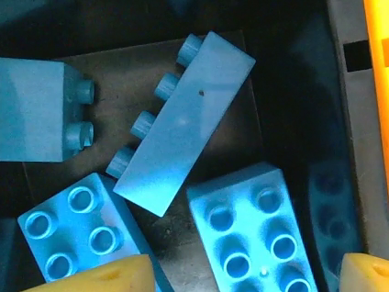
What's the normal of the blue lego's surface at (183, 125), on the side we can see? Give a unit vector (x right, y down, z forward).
[0.10, 0.11, -0.99]
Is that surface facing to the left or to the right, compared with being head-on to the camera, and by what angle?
4 deg right
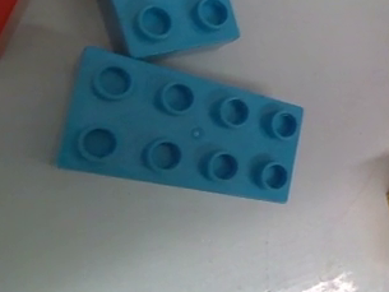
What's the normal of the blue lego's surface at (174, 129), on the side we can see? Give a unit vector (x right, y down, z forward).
[0.27, -0.02, -0.96]
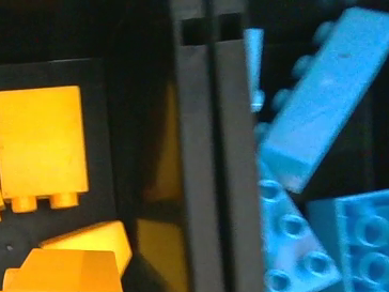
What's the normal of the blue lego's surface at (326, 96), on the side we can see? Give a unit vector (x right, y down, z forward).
[0.04, -0.37, -0.93]
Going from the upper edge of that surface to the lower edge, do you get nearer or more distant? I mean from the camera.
nearer
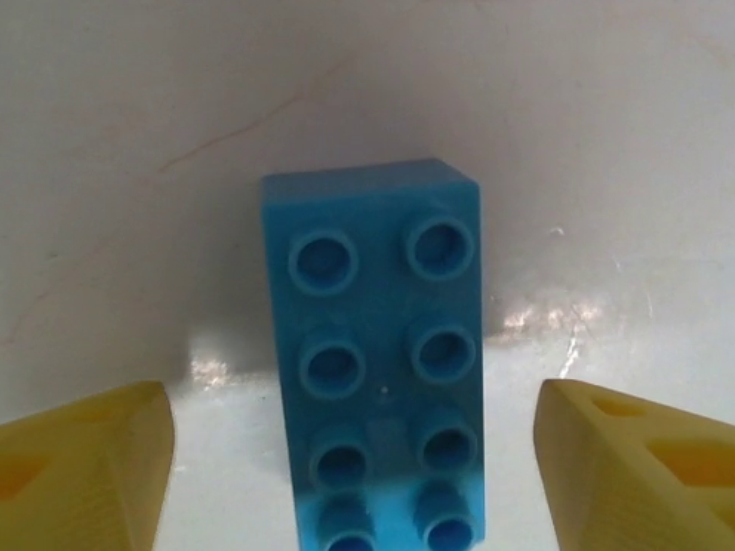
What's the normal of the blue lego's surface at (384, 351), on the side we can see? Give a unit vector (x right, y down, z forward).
[0.14, 0.35, -0.92]
